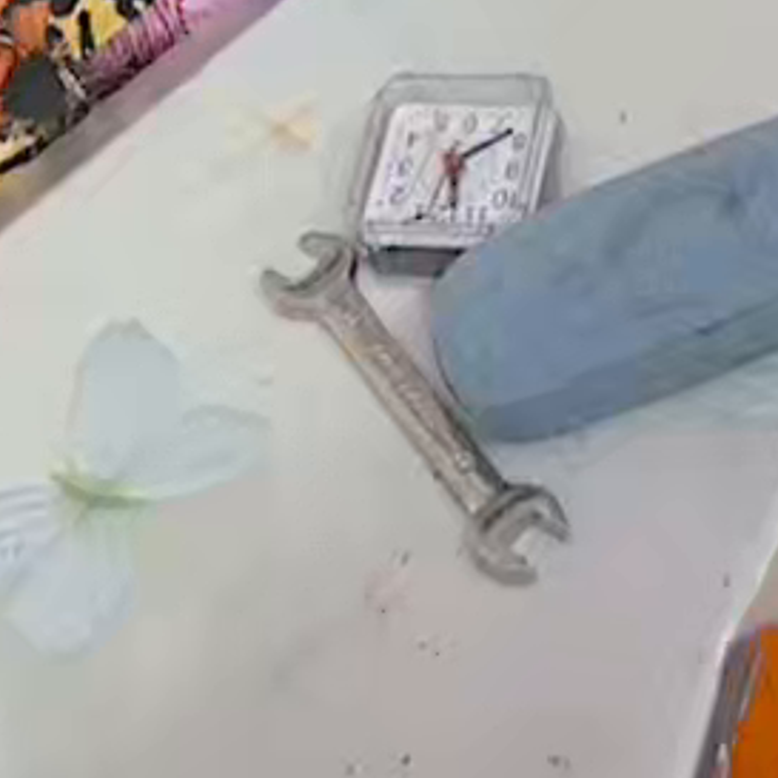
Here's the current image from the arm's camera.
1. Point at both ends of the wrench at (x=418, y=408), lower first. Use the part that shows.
(x=542, y=570) and (x=294, y=247)
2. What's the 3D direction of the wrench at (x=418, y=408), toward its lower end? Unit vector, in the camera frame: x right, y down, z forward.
[0.46, 0.56, -0.69]
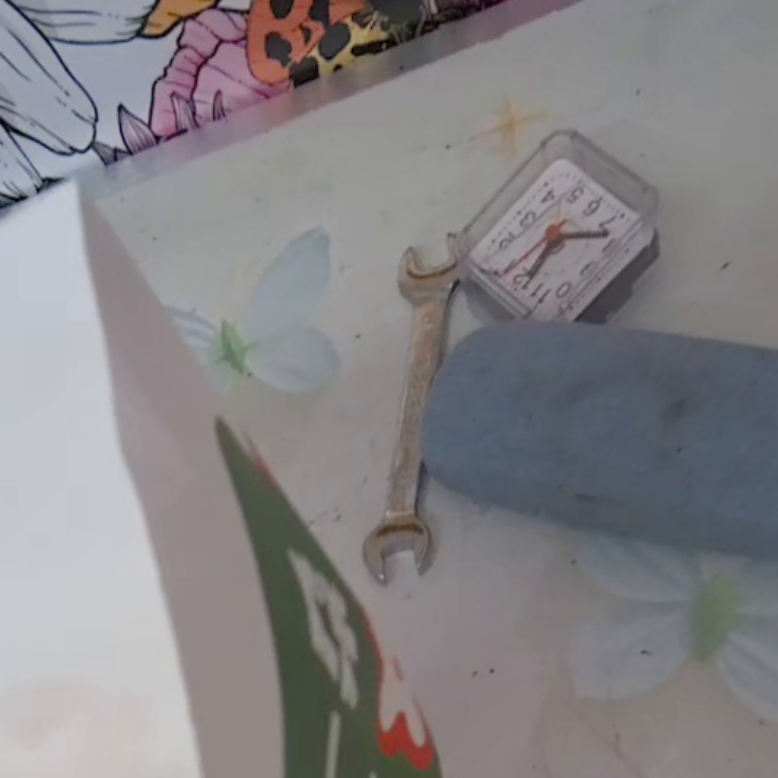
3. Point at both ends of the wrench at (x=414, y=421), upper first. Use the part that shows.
(x=437, y=233) and (x=393, y=585)
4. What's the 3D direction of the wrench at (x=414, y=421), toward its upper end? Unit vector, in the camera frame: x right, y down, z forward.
[0.10, -0.75, 0.65]
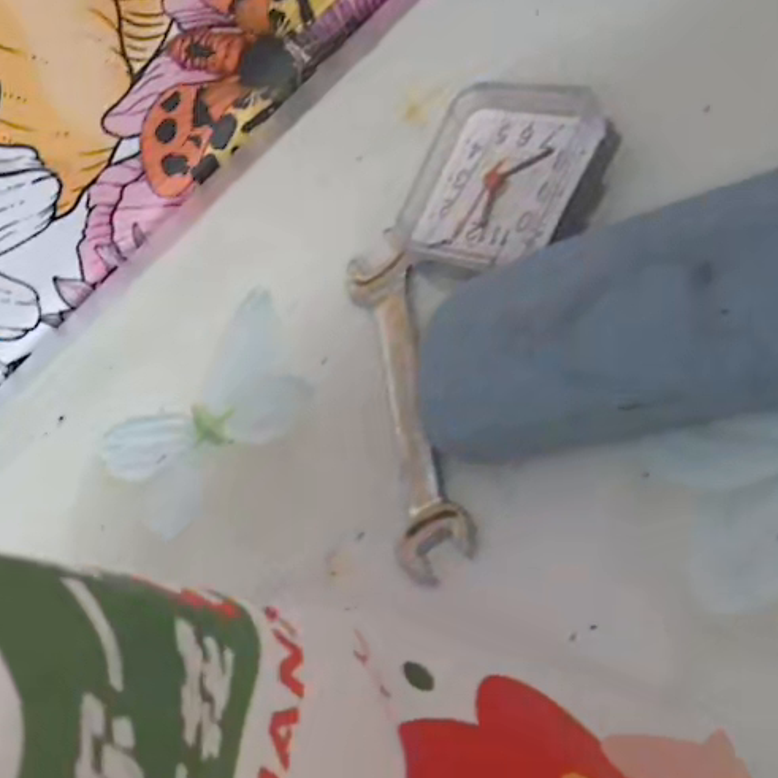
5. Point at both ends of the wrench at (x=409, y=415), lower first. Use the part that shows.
(x=442, y=582) and (x=375, y=240)
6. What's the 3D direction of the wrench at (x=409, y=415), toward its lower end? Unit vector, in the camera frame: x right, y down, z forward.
[0.18, 0.75, -0.64]
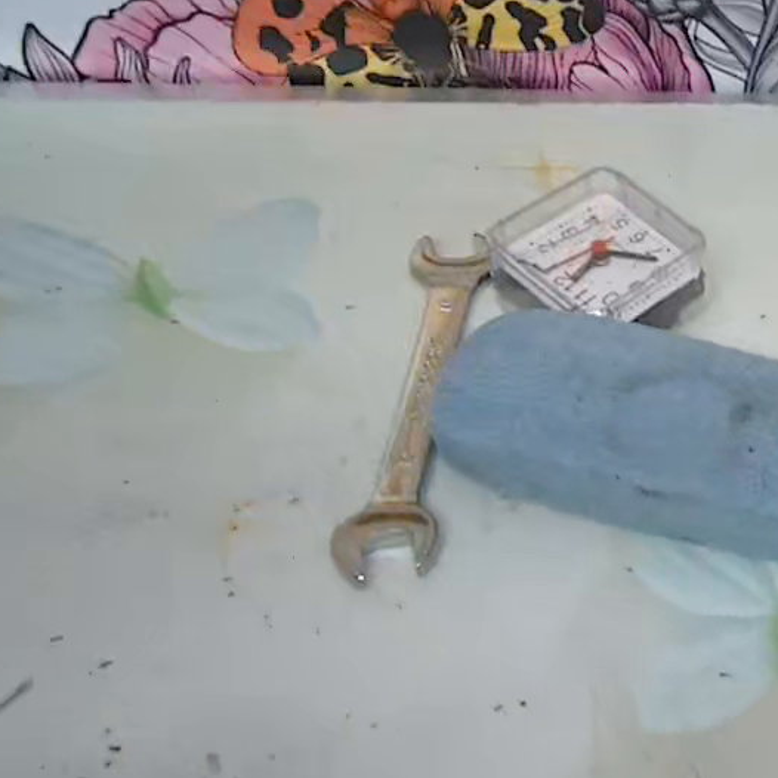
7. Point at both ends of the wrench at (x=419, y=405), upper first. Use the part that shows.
(x=463, y=229) and (x=373, y=587)
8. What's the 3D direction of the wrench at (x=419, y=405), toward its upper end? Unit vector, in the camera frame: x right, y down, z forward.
[0.18, -0.67, 0.72]
